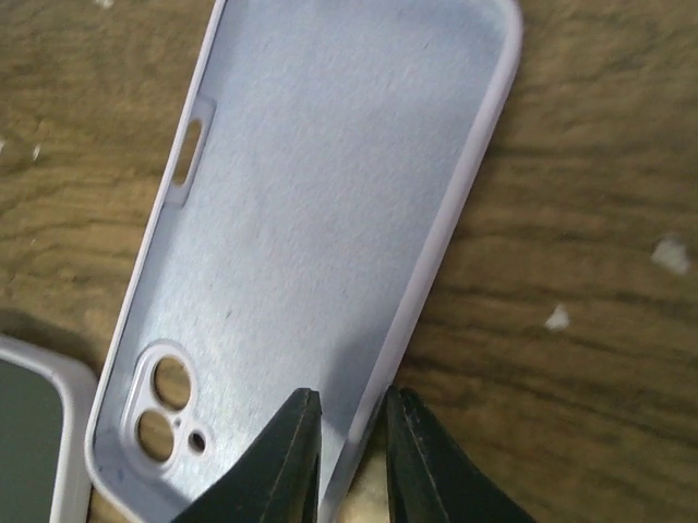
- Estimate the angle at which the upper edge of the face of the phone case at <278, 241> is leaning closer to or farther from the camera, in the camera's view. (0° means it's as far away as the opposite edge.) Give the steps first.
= Normal (right, down, forward): (-0.39, -0.01, -0.92)
Result: 4° farther from the camera
